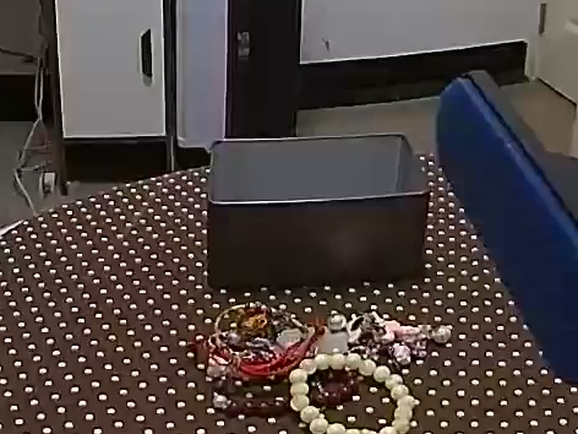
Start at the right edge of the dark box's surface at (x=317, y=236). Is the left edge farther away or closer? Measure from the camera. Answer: Closer
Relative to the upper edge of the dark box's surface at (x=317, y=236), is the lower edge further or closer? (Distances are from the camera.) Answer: Further
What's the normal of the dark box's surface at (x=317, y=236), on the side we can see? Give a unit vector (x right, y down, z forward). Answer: x=0.09, y=0.51, z=-0.85
